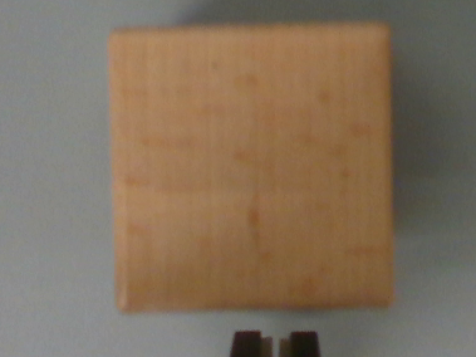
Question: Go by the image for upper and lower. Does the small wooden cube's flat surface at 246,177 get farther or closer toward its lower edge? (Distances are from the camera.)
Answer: farther

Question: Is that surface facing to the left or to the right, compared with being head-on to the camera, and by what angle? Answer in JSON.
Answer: {"direction": "left", "degrees": 3}

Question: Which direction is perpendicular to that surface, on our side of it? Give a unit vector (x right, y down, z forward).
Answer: (-0.06, 0.15, -0.99)

